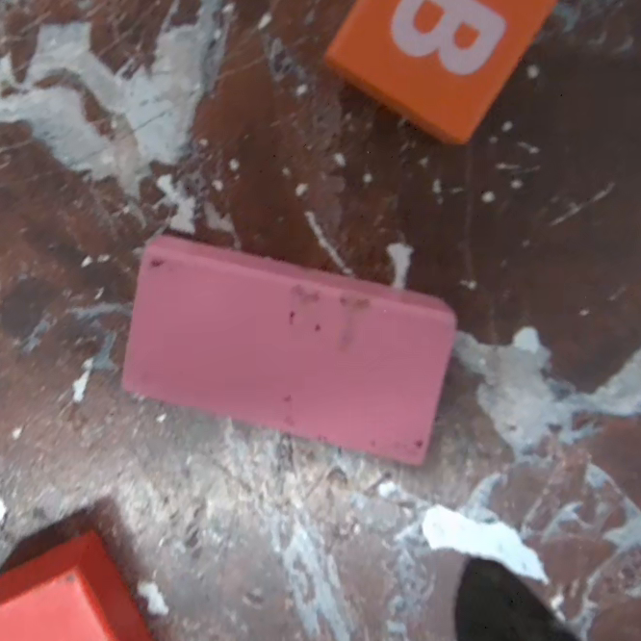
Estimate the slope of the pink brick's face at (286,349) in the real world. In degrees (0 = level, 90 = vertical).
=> 0°
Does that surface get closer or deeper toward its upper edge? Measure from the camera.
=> closer
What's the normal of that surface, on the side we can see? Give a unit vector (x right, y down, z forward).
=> [0.04, 0.27, -0.96]
